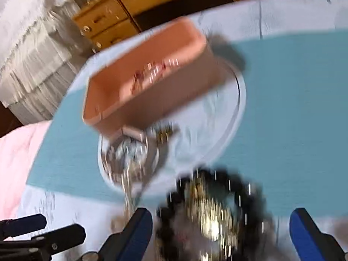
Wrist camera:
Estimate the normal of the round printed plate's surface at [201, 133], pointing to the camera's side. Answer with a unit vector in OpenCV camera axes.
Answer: (-0.49, -0.56, -0.67)
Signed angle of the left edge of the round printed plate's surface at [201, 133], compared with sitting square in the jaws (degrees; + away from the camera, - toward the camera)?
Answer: 20
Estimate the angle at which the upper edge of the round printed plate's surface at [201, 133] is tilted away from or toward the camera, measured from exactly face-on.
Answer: away from the camera by 37°
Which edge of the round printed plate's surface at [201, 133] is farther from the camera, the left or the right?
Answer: the left edge
